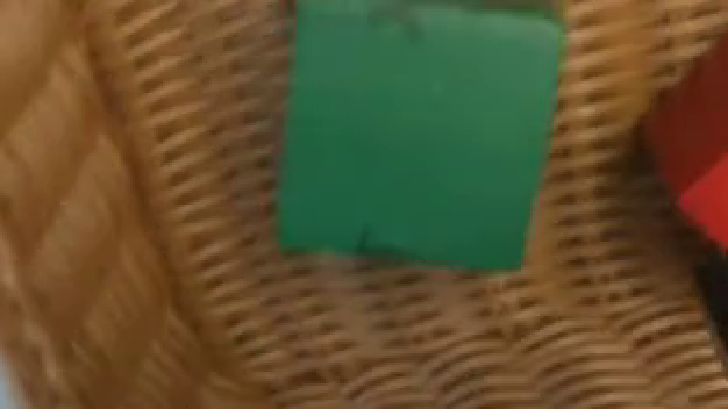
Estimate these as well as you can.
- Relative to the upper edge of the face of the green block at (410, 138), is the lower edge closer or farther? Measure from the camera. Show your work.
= Normal (right, down, forward): x=0.02, y=0.32, z=-0.95
Result: farther
